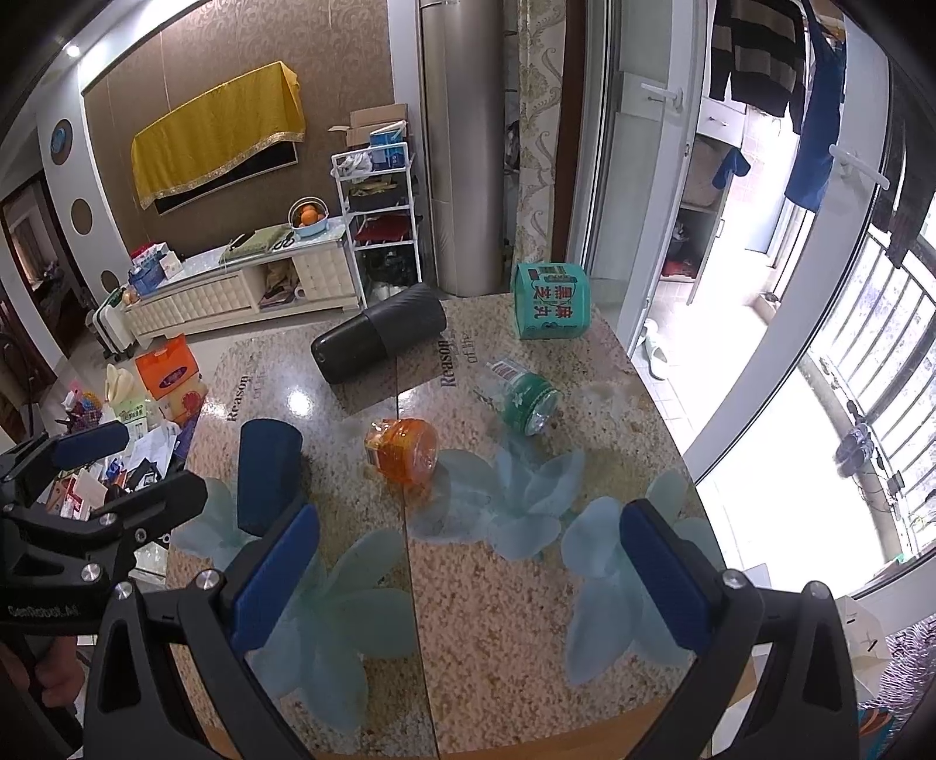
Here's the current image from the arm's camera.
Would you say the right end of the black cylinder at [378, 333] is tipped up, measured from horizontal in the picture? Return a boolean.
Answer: true
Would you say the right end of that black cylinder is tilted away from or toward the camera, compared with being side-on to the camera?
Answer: away from the camera
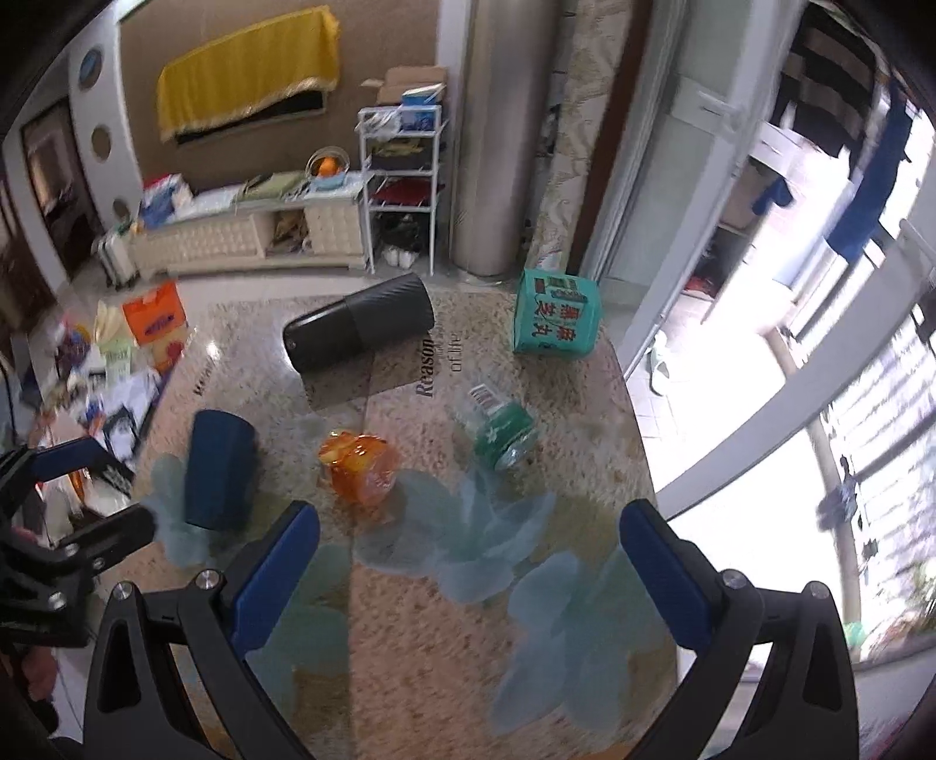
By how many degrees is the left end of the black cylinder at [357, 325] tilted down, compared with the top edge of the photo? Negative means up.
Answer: 21
